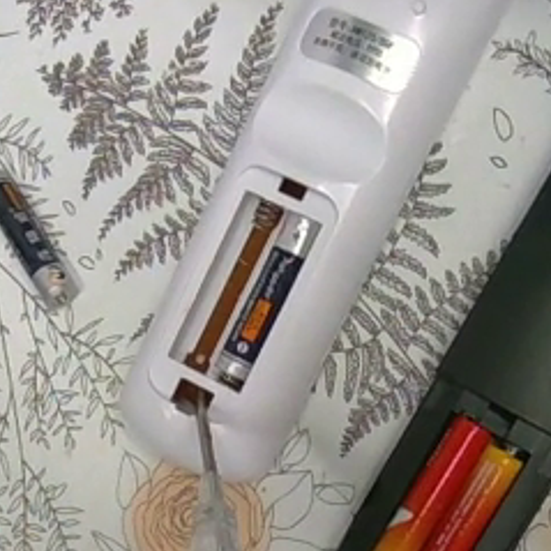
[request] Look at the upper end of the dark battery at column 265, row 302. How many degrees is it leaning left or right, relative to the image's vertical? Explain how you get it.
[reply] Ends: upper column 306, row 217; lower column 226, row 384
Result: right by 26 deg
